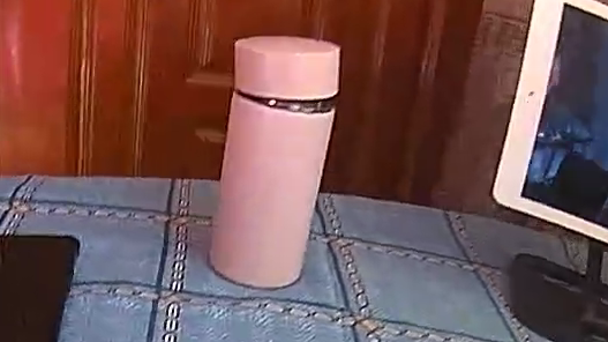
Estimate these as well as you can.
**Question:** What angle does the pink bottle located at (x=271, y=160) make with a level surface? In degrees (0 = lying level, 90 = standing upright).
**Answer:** 89°

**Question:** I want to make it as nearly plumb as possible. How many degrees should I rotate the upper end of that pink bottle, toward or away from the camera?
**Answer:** Turn it 1° away from the camera

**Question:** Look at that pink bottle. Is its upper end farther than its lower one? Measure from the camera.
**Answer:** No

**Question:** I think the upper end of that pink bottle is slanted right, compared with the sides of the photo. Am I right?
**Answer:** Yes

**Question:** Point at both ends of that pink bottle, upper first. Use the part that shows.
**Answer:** (x=288, y=35) and (x=252, y=286)

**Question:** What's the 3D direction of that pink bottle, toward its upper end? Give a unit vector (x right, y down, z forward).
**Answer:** x=0.17, y=-0.93, z=-0.33

